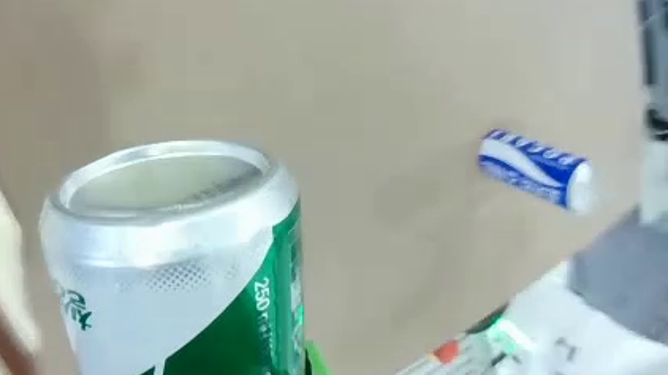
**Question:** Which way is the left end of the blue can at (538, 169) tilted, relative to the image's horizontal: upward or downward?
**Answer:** Up.

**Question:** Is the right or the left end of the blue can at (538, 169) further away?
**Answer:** Left.

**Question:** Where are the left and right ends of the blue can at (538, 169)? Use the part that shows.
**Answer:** (480, 146) and (595, 193)

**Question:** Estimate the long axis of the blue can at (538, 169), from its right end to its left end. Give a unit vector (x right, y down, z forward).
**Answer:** [-0.52, -0.30, 0.80]

